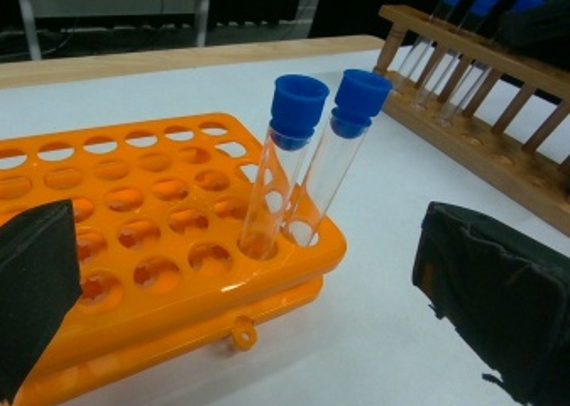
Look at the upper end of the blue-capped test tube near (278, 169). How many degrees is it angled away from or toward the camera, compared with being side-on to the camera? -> 40 deg toward
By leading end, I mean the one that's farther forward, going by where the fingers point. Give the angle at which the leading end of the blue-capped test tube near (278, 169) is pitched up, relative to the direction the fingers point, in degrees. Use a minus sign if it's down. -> -63
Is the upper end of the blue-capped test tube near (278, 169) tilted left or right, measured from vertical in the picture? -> right
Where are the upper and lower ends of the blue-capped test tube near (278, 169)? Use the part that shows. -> (307, 76) and (251, 257)
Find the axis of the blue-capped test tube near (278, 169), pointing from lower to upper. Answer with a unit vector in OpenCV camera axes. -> (0.25, -0.71, -0.66)
